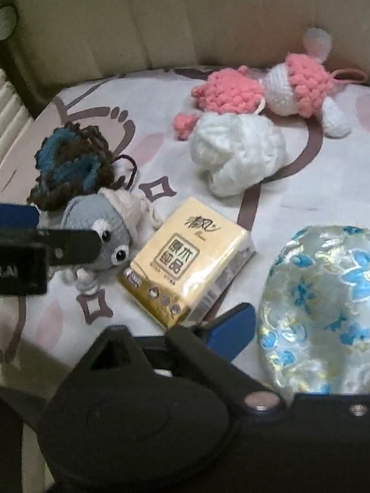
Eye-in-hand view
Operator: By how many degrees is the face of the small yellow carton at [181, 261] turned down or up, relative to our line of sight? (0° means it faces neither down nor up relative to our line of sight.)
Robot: up by 26°
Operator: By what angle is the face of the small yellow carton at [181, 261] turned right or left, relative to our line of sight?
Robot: left by 23°
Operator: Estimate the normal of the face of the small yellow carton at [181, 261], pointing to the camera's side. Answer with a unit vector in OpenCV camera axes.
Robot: (-0.34, -0.44, -0.83)
